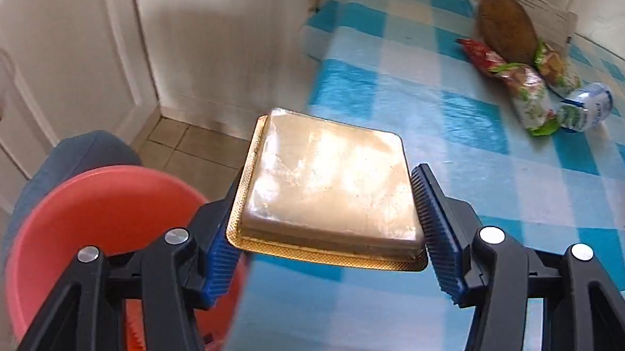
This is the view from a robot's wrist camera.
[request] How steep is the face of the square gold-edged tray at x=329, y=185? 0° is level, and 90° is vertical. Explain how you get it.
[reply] Normal (right, down, forward): (0.17, -0.68, -0.72)
Up: (0.12, -0.53, -0.84)
Result: 11 degrees
